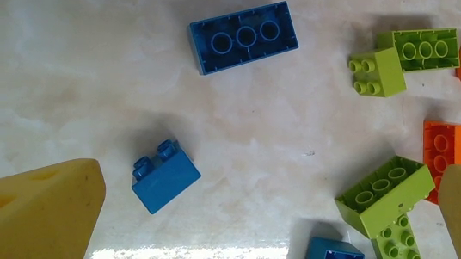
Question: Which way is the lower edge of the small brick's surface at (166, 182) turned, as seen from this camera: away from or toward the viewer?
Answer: away

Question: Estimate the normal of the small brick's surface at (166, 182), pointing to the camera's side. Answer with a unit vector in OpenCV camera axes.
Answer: [0.21, 0.13, -0.97]

